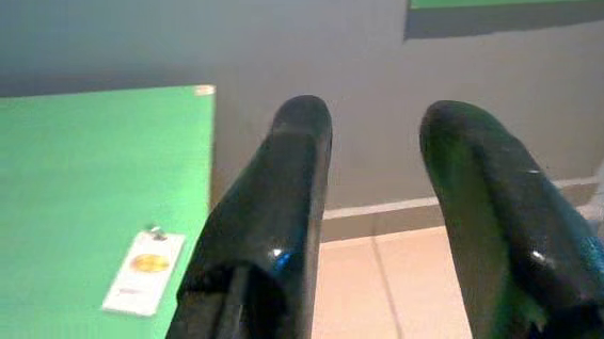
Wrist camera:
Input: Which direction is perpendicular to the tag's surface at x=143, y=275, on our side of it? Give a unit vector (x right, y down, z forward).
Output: x=-0.02, y=-0.66, z=-0.75
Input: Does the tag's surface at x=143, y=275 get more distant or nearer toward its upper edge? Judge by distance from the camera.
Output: More distant
